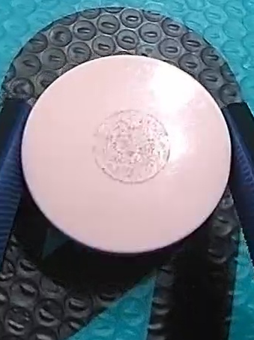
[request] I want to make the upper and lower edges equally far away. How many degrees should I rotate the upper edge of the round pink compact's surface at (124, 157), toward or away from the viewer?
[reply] Turn it 13° toward the viewer
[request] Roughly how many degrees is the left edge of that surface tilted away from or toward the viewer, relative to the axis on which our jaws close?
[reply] 2° toward
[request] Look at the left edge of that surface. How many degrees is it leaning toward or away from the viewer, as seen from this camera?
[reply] 3° toward
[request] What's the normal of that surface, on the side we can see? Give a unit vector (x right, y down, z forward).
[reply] (0.06, -0.20, -0.98)
